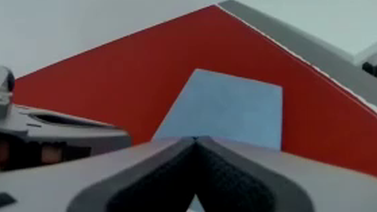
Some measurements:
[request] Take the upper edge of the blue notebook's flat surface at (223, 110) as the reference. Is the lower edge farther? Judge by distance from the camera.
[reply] no
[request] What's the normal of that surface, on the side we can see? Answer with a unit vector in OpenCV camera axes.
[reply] [0.05, -0.61, -0.79]
